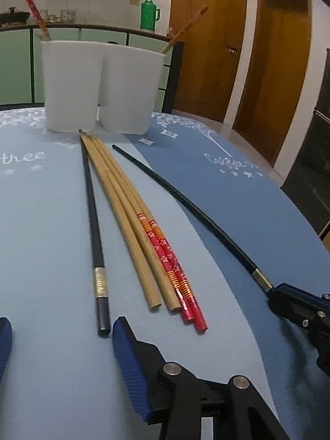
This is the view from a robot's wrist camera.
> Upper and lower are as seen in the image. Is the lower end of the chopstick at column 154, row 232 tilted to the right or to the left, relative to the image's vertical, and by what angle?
28° right
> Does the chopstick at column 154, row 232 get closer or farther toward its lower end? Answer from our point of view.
Closer
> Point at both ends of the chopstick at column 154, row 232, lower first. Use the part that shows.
column 201, row 333 and column 95, row 137
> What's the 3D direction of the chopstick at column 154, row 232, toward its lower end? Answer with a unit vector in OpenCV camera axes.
(0.43, 0.69, -0.59)
